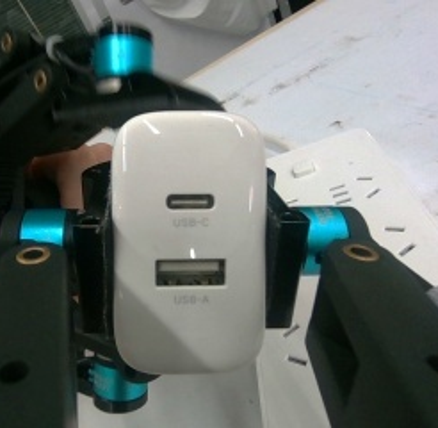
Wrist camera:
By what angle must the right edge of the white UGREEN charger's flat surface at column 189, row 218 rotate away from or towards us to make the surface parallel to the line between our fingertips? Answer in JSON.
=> {"turn": "away", "degrees": 1}
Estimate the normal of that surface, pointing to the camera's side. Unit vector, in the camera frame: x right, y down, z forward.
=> (0.18, 0.03, -0.98)
